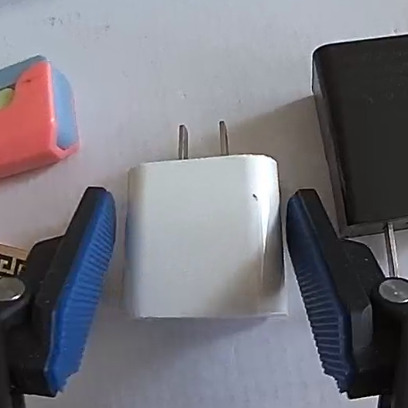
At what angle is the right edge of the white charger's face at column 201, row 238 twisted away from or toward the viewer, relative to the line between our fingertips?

toward by 8 degrees

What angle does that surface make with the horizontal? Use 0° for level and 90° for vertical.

6 degrees

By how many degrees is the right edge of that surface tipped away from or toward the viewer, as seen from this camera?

toward by 8 degrees

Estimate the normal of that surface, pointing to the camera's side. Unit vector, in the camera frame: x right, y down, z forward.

(-0.13, -0.19, -0.97)

